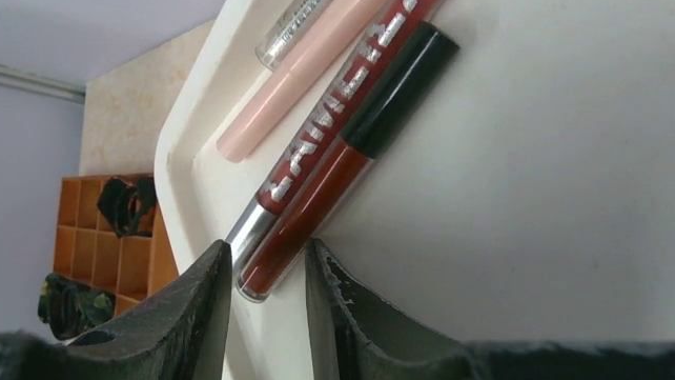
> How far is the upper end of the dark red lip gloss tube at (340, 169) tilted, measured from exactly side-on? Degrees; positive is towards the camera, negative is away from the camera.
17
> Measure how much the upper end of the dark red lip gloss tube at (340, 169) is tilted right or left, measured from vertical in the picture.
38 deg right
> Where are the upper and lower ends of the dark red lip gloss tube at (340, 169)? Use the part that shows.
(445, 35) and (242, 295)
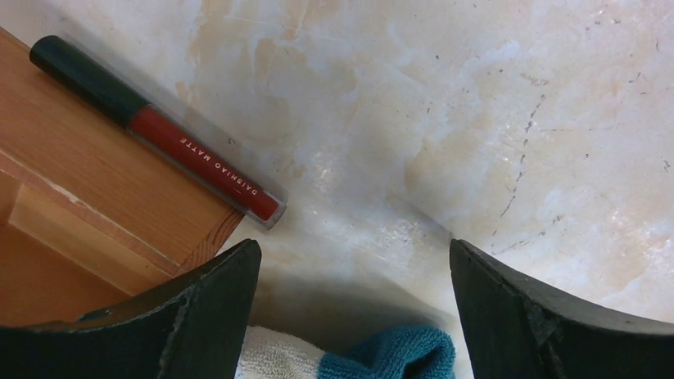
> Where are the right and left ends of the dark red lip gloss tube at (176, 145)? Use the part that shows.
(277, 221) and (38, 41)
